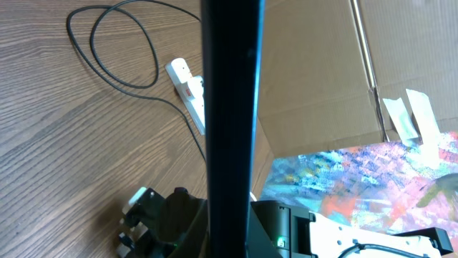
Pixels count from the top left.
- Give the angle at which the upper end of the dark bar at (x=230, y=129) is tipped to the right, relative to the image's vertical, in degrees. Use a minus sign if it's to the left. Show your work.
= Ends: upper (x=231, y=0); lower (x=229, y=257)
Result: 1
